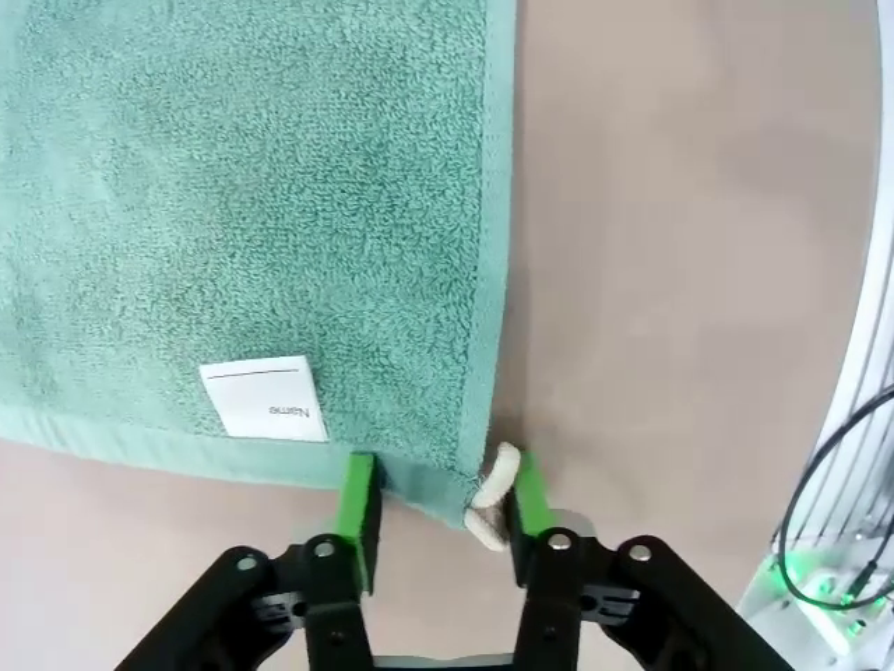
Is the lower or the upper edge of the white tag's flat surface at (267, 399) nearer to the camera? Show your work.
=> Normal (right, down, forward): [-0.02, 0.30, -0.95]
Result: The upper edge
